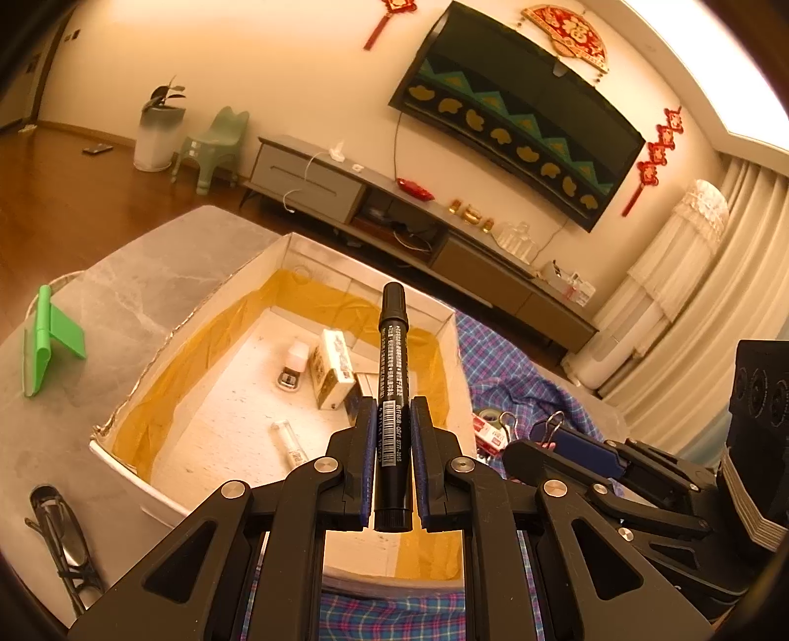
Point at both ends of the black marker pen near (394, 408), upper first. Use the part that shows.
(394, 282) and (394, 533)
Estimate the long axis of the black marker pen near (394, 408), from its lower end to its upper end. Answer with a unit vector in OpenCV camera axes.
(0.00, -0.69, 0.72)
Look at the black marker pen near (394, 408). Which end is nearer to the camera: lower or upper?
lower
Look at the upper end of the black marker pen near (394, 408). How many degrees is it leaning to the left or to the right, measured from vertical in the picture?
0°
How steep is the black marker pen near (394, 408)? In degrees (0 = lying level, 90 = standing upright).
7°
